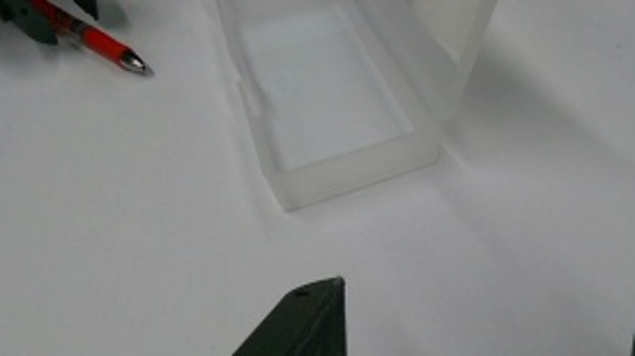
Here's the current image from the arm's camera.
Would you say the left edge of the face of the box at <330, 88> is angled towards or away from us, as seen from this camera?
away from us
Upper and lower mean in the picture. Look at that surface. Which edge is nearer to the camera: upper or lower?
the lower edge
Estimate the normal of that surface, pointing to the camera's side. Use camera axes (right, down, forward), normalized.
x=-0.26, y=-0.71, z=-0.65
